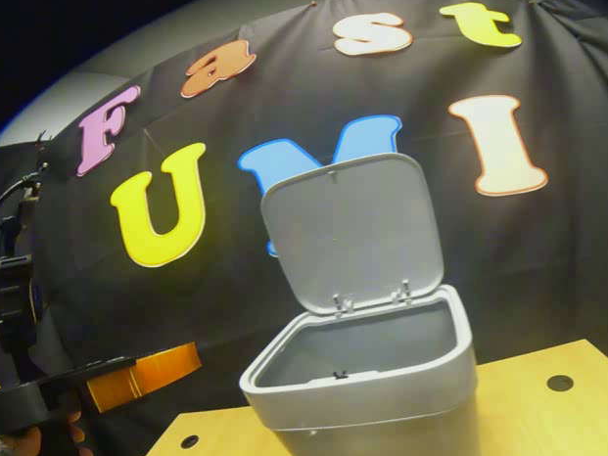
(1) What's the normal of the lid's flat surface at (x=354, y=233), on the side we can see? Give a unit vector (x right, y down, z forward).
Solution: (-0.28, 0.16, -0.95)
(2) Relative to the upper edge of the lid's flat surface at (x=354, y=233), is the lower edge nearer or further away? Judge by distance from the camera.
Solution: Further away.
